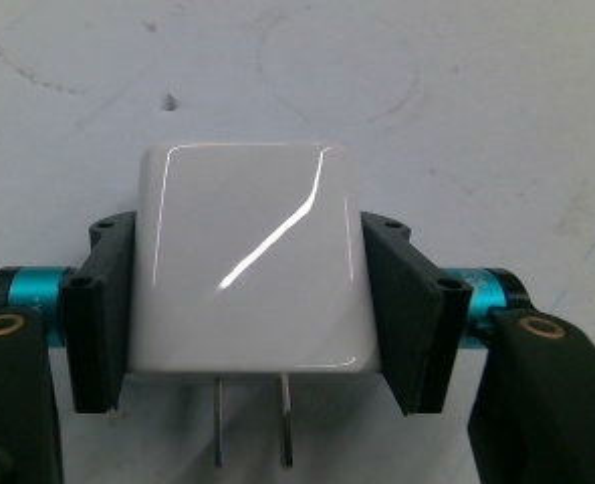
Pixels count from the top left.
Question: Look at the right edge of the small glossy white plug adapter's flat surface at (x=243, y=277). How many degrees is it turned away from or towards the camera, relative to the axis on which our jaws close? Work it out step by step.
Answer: Normal (right, down, forward): x=0.17, y=-0.34, z=-0.93
Line between the fingertips: x=0.98, y=0.00, z=0.20
Result: 1° towards

